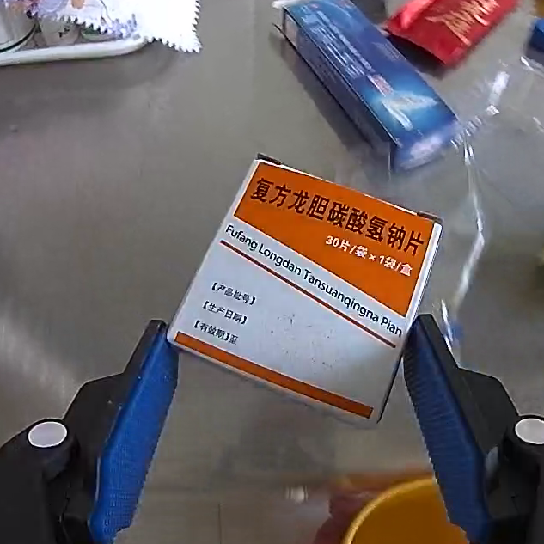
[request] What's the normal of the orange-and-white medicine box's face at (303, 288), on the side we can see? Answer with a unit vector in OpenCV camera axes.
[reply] x=-0.05, y=-0.29, z=-0.96
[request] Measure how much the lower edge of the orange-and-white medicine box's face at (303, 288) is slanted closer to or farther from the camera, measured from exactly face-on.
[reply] Closer by 15 degrees
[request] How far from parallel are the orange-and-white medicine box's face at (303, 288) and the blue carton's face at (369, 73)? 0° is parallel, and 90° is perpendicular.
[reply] 10 degrees
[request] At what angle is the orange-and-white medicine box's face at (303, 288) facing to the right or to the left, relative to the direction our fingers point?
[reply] Left by 2 degrees
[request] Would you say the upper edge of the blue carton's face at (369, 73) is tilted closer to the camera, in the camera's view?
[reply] No
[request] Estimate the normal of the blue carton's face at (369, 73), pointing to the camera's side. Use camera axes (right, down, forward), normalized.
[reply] x=-0.08, y=-0.44, z=-0.89
